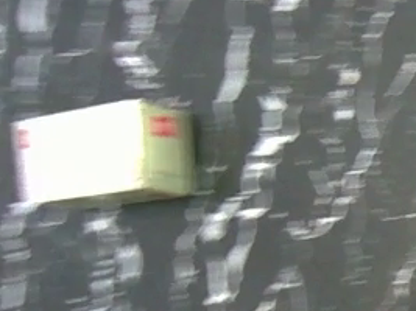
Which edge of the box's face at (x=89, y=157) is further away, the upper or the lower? the upper edge
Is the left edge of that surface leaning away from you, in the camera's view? yes
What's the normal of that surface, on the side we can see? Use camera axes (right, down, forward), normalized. x=-0.78, y=-0.10, z=-0.61
